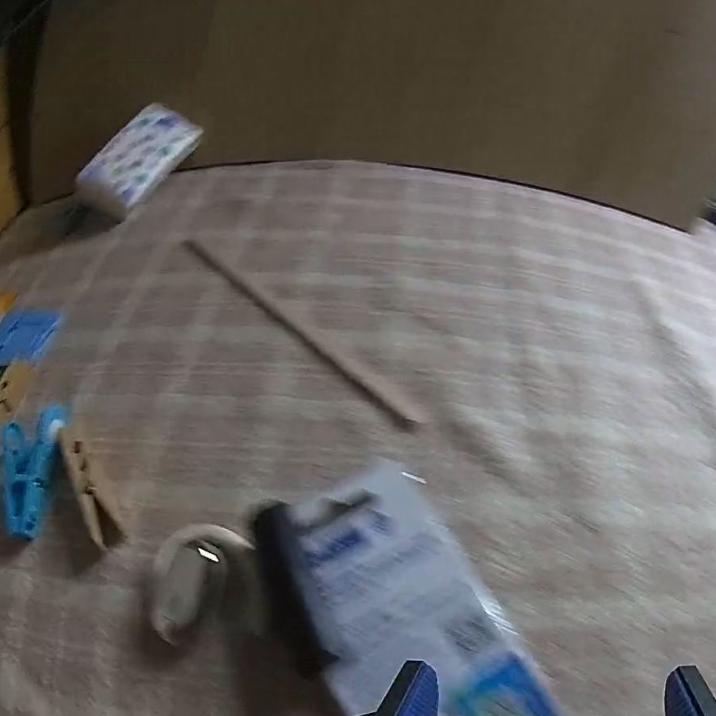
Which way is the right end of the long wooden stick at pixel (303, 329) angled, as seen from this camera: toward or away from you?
Toward me.
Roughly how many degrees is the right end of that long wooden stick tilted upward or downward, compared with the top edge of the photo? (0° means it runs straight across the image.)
38° downward.
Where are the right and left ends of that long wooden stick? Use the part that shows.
(423, 423) and (186, 239)
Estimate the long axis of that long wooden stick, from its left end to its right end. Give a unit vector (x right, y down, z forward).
x=0.69, y=0.53, z=-0.50
